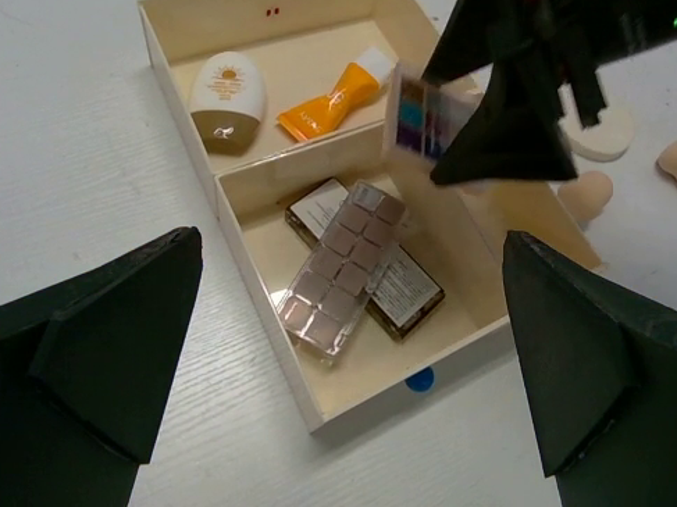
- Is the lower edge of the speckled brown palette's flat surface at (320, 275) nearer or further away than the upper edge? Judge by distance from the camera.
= nearer
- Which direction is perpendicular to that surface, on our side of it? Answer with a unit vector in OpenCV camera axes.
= (0.15, -0.35, -0.93)
